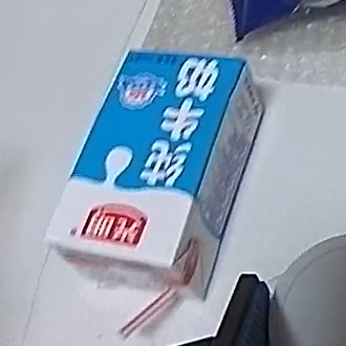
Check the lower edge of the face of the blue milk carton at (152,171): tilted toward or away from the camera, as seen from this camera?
toward
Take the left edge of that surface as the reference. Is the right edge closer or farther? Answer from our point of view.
closer
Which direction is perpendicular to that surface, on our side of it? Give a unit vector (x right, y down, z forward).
(-0.31, -0.53, -0.79)
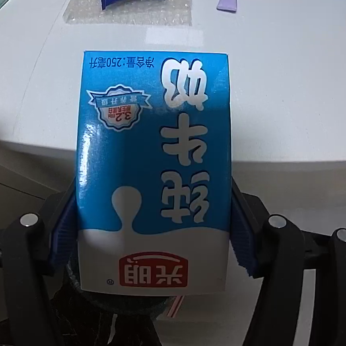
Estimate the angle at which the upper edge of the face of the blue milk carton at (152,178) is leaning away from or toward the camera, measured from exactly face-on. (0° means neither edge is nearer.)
5 degrees toward
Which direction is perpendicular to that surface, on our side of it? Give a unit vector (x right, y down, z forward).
(0.07, 0.06, -1.00)
